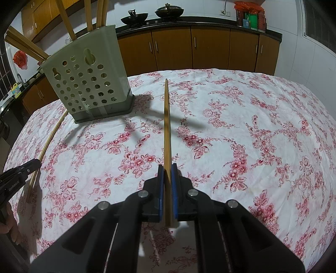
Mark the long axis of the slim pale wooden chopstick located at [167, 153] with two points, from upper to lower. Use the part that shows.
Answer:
[166, 78] and [168, 226]
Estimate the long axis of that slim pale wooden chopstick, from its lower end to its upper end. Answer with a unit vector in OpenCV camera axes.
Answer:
x=-0.01, y=-0.77, z=0.64
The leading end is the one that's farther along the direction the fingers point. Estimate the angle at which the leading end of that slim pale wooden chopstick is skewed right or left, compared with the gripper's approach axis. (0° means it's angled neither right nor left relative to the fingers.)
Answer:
1° left.
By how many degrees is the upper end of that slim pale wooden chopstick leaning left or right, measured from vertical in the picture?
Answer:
1° left.
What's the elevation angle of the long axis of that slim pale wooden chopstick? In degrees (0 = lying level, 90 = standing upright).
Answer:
1°.
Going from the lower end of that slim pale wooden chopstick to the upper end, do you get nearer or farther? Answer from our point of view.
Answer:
Farther.
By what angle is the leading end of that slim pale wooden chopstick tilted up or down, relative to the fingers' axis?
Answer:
36° up.
